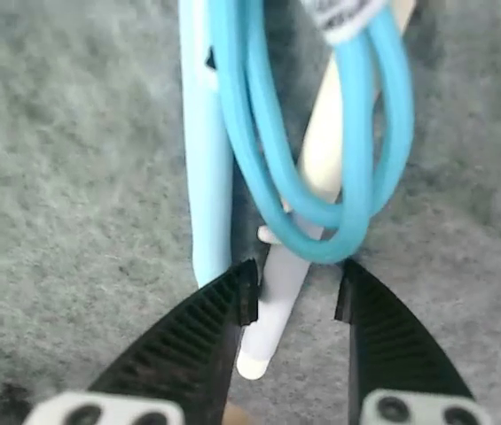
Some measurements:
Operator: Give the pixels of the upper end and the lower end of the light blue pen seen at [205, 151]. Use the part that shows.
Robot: [193, 0] and [216, 285]
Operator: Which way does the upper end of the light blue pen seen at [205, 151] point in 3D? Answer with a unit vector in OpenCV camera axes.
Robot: x=-0.01, y=-0.82, z=-0.58
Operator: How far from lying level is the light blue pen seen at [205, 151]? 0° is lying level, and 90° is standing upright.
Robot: 1 deg
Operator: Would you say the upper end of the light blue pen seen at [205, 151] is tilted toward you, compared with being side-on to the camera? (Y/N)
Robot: Y
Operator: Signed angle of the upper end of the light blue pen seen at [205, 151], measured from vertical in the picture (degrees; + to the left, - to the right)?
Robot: 5
